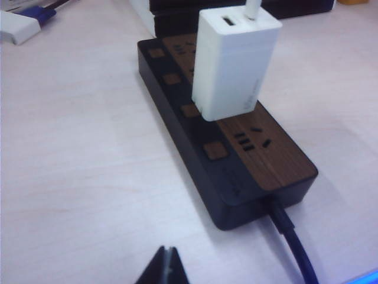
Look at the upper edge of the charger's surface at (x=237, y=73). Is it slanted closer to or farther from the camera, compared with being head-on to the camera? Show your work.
Normal (right, down, forward): [0.30, 0.73, -0.62]
Result: closer

